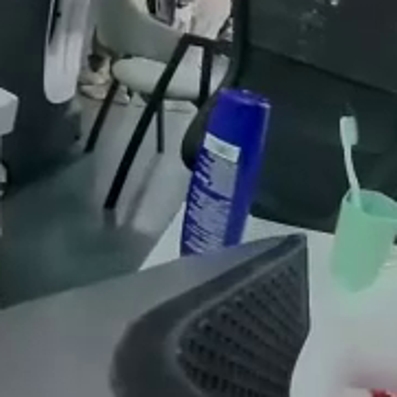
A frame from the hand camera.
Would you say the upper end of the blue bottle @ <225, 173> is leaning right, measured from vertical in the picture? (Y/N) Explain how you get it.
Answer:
Ends: upper <246, 91>; lower <207, 260>
Result: Y
